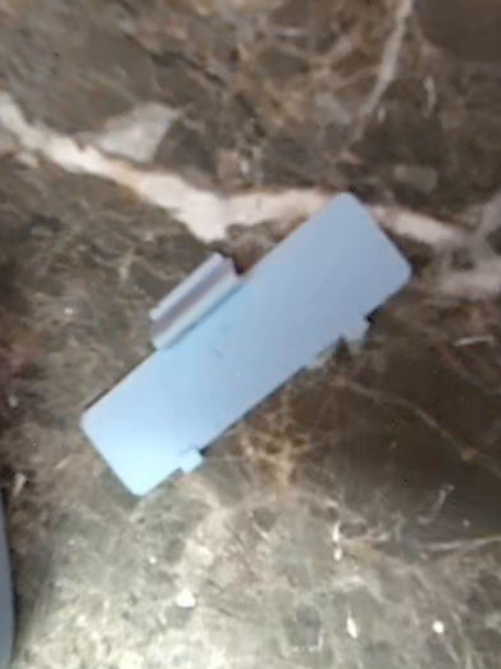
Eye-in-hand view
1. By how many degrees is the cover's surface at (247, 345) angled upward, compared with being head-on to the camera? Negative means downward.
-8
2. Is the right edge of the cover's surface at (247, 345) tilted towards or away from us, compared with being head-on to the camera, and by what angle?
6 deg towards.
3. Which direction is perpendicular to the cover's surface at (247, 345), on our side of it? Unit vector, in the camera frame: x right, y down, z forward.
(-0.10, 0.13, -0.99)
